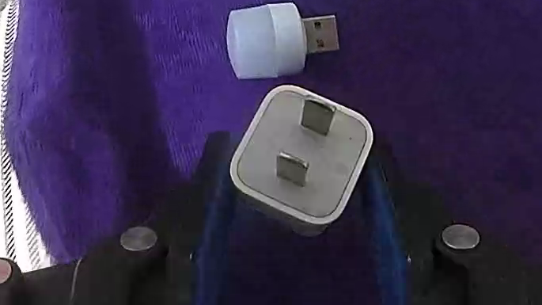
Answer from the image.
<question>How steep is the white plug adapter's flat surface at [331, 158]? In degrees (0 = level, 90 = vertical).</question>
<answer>7°</answer>
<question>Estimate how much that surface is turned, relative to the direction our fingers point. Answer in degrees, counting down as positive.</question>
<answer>-42</answer>
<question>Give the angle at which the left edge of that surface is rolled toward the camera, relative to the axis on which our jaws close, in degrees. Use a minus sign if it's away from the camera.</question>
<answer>8</answer>
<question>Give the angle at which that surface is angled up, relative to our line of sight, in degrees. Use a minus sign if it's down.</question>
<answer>11</answer>
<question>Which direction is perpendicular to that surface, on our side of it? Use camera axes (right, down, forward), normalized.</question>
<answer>x=0.10, y=-0.19, z=-0.98</answer>
